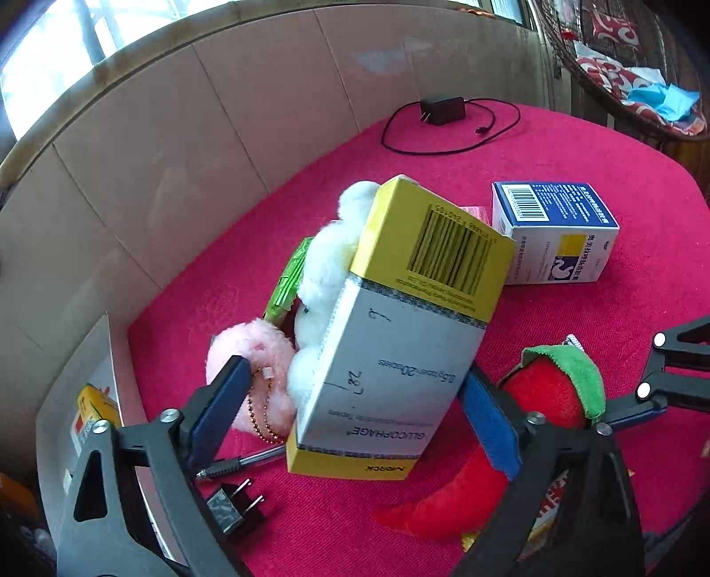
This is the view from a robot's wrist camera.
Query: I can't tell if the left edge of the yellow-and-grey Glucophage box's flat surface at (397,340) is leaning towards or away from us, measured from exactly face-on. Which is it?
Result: Towards us
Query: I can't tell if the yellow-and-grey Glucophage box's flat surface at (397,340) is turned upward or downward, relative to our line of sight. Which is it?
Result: Downward
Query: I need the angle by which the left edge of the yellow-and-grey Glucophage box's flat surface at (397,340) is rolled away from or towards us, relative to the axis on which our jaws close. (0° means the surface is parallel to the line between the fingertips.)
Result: 8 degrees towards us
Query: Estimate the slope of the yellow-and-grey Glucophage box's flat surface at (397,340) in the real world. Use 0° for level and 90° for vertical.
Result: 55 degrees
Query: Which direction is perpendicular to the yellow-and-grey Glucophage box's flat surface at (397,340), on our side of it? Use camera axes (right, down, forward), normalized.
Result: [0.16, 0.17, -0.97]
